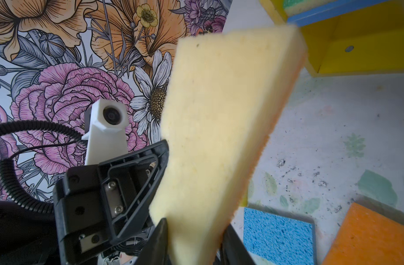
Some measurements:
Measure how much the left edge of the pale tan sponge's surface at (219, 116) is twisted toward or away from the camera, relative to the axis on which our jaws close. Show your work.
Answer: Normal (right, down, forward): (-0.70, -0.05, -0.71)
Line between the fingertips: (1.00, 0.00, 0.07)
Result: 48° away from the camera.
